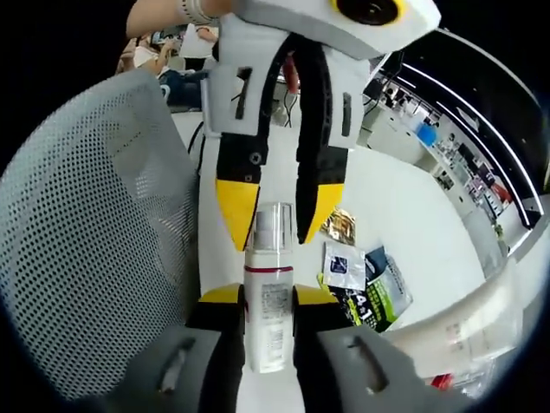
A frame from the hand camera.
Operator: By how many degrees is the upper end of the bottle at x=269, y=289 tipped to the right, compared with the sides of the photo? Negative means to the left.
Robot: 0
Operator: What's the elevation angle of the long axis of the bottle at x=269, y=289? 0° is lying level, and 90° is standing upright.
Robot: 27 deg
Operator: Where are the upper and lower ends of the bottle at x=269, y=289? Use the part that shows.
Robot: x=269, y=203 and x=269, y=373
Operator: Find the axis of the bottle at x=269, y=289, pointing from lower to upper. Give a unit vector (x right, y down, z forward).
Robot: (0.00, -0.98, 0.21)
